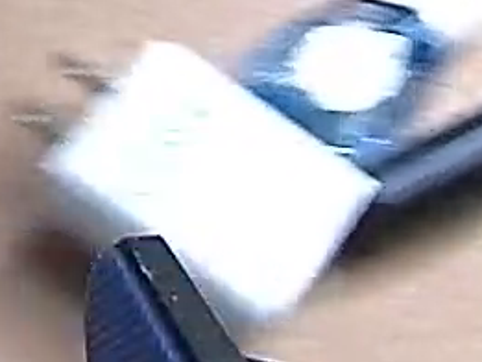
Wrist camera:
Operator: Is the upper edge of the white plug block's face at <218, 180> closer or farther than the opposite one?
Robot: Farther
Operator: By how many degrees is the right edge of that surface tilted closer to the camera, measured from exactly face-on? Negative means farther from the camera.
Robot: -8
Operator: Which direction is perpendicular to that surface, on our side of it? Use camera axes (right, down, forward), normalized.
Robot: (0.14, -0.41, -0.90)
